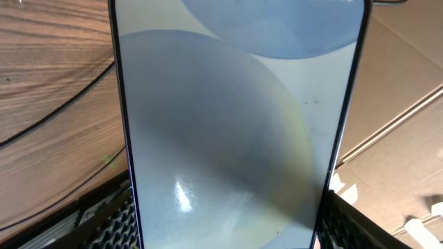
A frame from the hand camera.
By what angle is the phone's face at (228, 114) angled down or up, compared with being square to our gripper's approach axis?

5° up.

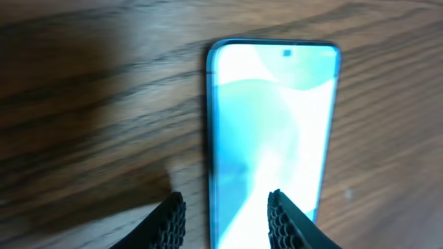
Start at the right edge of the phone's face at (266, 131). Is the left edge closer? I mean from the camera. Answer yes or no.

Yes.

